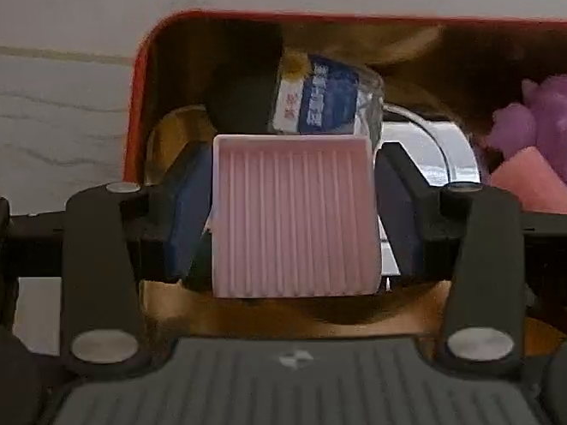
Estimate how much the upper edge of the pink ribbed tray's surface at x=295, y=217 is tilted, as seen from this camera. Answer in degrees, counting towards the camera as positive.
-8
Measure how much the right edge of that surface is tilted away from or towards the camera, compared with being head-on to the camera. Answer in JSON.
{"direction": "away", "degrees": 1}
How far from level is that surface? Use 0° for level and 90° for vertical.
15 degrees
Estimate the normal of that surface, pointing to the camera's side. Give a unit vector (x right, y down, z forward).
(0.00, -0.14, -0.99)
